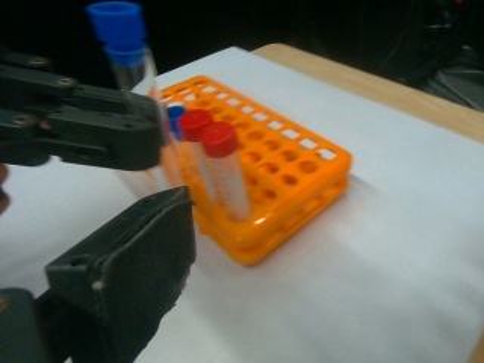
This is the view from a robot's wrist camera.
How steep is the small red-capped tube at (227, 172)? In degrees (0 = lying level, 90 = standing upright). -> 85°.
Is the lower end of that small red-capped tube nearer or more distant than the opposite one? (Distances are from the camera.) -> More distant.
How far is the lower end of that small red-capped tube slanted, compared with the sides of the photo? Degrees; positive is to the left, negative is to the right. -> -15
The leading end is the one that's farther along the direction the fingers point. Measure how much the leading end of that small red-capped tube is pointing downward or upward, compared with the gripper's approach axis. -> 61° down.
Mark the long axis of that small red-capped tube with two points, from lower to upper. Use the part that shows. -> (240, 221) and (214, 123)
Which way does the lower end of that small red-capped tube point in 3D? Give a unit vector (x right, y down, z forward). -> [0.15, 0.68, 0.72]
